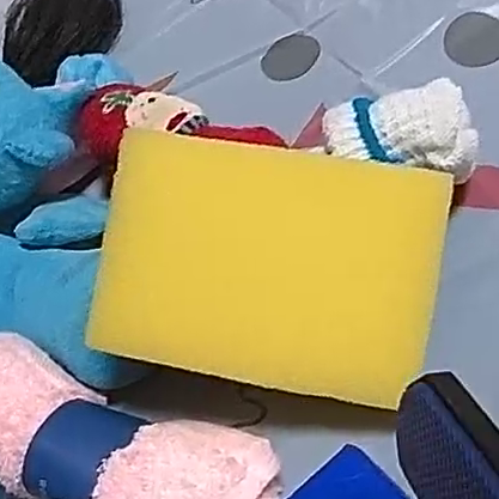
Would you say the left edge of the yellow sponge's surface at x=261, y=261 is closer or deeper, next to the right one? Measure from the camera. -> Deeper
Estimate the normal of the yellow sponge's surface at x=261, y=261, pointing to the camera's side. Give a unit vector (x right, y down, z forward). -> (-0.21, -0.01, -0.98)
